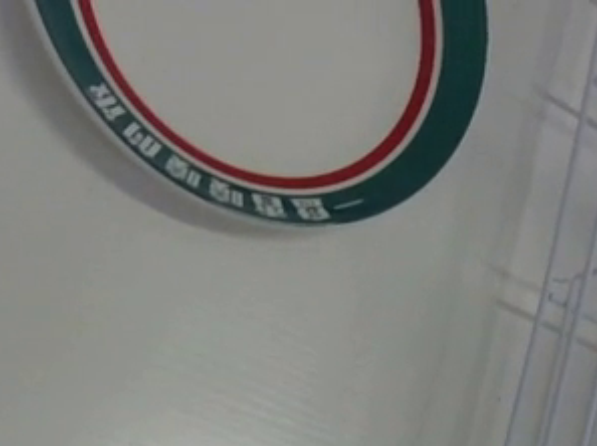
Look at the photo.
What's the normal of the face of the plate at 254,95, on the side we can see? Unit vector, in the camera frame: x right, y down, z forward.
x=0.39, y=-0.36, z=-0.85
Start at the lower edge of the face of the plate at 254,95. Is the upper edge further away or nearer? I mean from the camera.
Further away.
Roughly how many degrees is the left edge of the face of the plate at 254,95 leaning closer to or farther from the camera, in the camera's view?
23 degrees closer to the camera.
